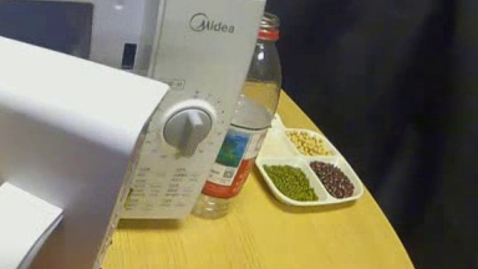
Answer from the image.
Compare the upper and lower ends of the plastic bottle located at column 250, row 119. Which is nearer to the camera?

The upper end

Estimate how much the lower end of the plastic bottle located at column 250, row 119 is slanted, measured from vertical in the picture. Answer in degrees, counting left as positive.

19

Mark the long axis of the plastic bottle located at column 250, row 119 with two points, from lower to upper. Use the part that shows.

column 207, row 219 and column 277, row 15

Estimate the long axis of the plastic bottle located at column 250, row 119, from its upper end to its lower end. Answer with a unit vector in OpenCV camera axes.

[-0.29, 0.87, 0.39]

